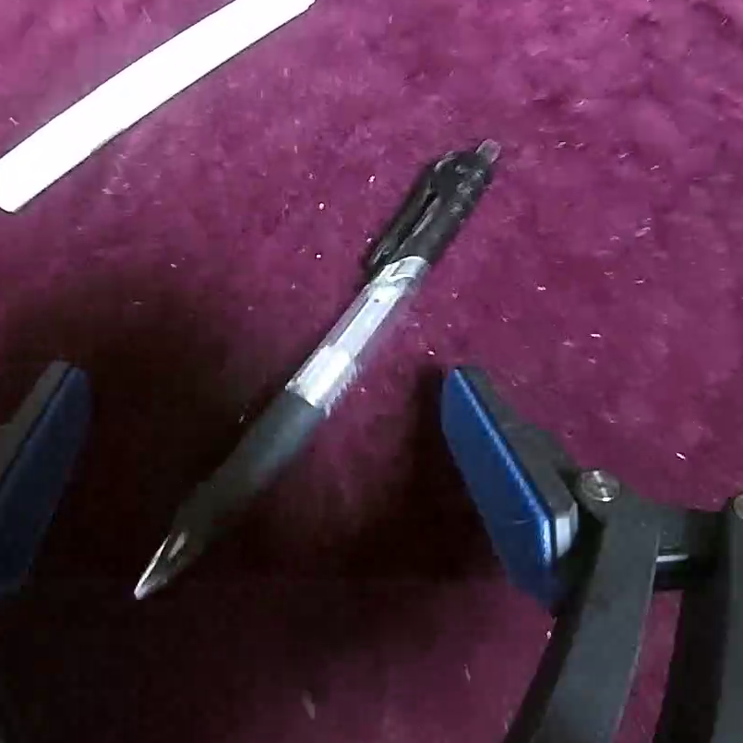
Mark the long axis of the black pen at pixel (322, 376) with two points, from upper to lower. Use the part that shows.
(487, 137) and (138, 598)
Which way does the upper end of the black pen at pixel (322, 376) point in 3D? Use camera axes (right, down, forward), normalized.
(0.54, -0.77, 0.34)
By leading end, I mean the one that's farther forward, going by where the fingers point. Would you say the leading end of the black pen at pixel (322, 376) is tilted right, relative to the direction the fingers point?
Yes.
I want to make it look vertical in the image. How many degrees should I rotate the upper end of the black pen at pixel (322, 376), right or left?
Turn it left by 37°.
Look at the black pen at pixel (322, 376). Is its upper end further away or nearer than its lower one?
Further away.
